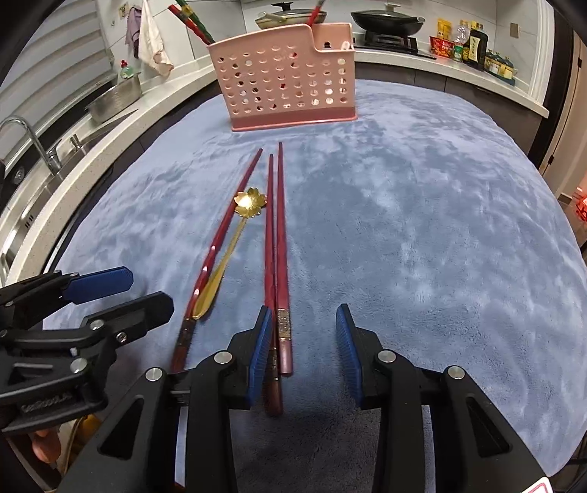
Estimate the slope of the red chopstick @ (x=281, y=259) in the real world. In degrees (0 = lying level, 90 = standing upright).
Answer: 2 degrees
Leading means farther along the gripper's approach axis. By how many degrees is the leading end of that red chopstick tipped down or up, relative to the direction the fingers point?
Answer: up by 39 degrees
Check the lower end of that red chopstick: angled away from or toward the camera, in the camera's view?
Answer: toward
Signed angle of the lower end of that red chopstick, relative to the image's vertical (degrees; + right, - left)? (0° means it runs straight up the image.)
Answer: 1
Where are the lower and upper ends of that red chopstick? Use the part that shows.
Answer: (x=286, y=375) and (x=280, y=142)
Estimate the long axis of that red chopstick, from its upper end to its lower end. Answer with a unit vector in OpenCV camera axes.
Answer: (0.05, 0.78, -0.62)
